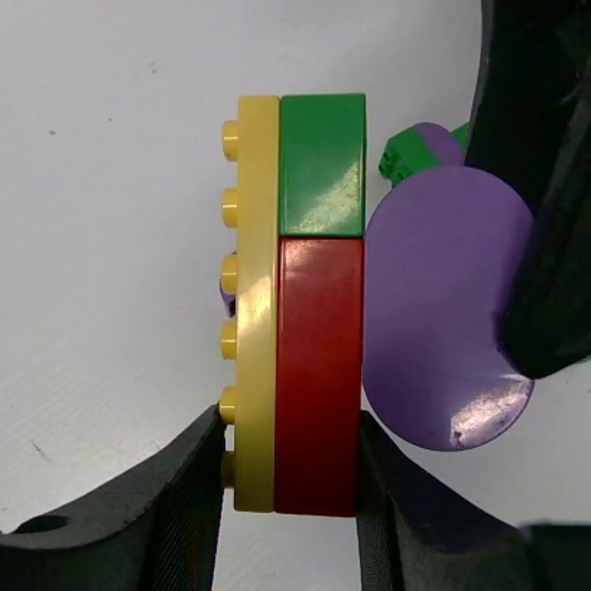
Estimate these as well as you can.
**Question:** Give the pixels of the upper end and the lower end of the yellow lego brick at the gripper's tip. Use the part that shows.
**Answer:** (257, 96) and (250, 511)

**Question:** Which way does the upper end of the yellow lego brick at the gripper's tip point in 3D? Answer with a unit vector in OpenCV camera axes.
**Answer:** (0.02, -1.00, 0.05)

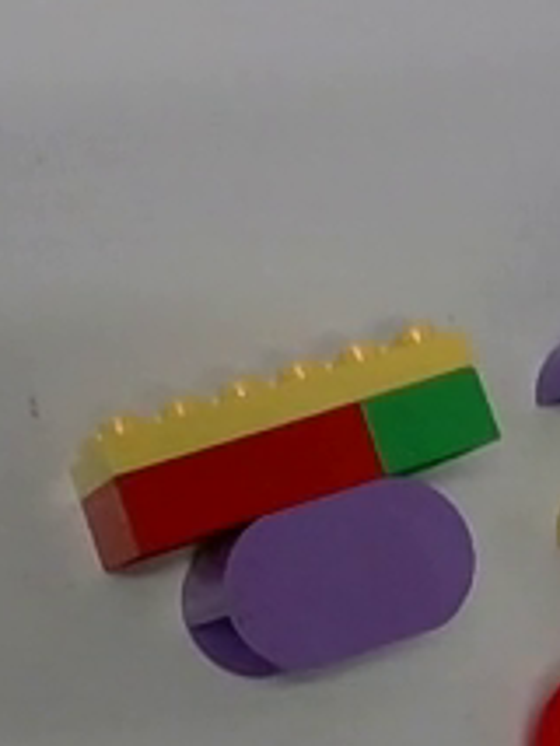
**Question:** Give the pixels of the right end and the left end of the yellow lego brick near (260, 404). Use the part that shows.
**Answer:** (468, 338) and (68, 464)

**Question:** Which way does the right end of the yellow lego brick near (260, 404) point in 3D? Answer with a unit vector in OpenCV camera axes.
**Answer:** (0.87, -0.26, 0.41)

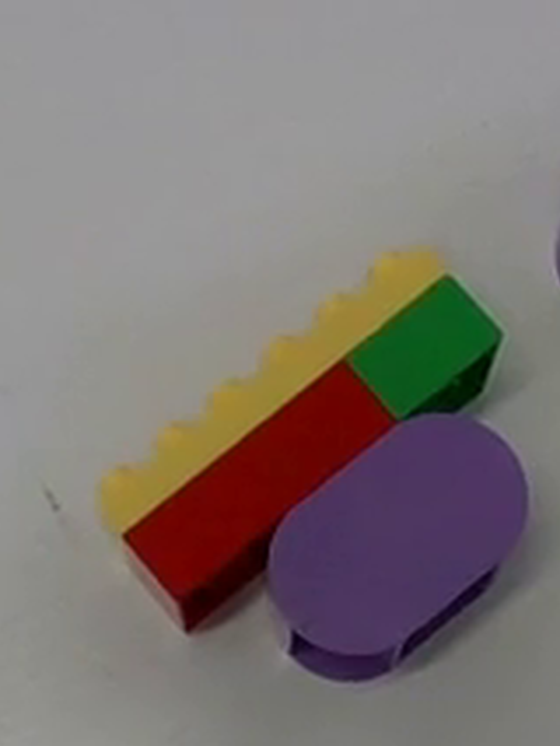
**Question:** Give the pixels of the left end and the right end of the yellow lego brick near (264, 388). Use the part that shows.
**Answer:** (102, 519) and (435, 252)

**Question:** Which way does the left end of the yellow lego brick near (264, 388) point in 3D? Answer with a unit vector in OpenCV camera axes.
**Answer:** (-0.77, 0.59, -0.23)

